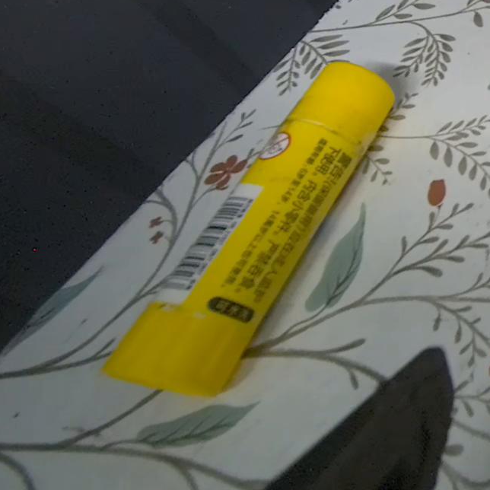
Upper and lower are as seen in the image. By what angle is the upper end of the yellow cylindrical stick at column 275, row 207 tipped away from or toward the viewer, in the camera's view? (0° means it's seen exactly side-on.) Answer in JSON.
{"direction": "away", "degrees": 15}
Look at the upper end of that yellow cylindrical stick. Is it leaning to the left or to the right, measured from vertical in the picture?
right
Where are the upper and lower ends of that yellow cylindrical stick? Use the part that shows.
column 369, row 71 and column 152, row 387
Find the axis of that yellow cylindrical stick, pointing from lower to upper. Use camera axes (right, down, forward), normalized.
(0.46, -0.87, 0.20)
